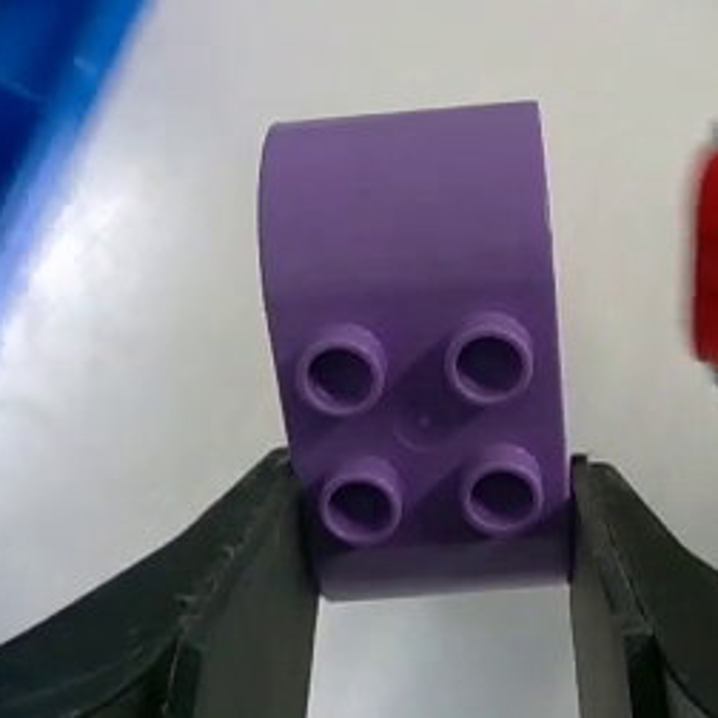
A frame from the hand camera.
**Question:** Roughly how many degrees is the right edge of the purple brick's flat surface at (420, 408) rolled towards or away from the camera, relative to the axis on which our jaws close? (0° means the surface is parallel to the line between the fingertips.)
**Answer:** away by 1°

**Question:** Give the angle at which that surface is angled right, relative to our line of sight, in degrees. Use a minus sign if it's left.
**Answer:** -3

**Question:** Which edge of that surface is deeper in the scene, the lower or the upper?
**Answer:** lower

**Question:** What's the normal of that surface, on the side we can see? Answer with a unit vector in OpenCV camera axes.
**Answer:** [-0.09, 0.29, -0.95]

